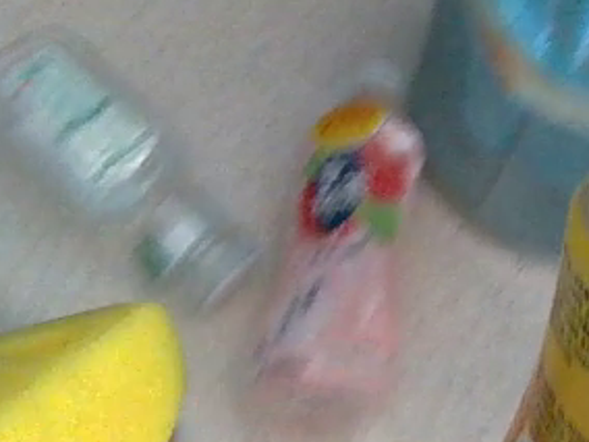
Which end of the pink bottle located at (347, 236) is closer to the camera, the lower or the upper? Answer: The lower end.
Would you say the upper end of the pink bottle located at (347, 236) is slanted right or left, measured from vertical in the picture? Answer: Right.
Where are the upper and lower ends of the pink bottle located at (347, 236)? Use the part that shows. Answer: (376, 81) and (316, 405)
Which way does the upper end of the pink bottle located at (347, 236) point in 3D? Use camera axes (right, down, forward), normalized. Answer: [0.18, -0.86, 0.47]
